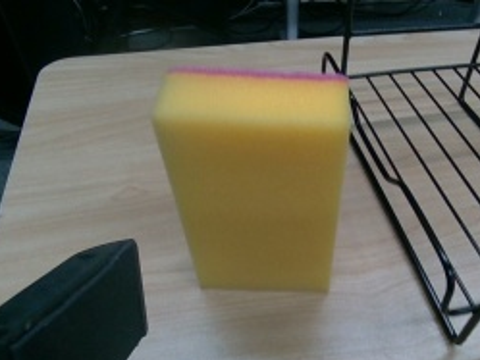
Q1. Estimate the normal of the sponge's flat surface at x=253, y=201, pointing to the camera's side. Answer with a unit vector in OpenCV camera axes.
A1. [-0.12, 0.69, -0.72]

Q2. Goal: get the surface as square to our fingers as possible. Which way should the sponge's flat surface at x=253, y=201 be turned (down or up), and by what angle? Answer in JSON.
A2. {"turn": "up", "degrees": 32}

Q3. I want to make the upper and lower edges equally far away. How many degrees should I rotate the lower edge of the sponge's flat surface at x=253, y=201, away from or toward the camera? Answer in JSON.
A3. {"turn": "toward", "degrees": 46}

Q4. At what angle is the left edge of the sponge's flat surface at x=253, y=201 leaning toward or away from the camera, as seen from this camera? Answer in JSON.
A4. {"direction": "away", "degrees": 8}

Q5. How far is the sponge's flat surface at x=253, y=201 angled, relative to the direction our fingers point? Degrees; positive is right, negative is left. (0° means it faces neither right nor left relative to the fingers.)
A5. 0

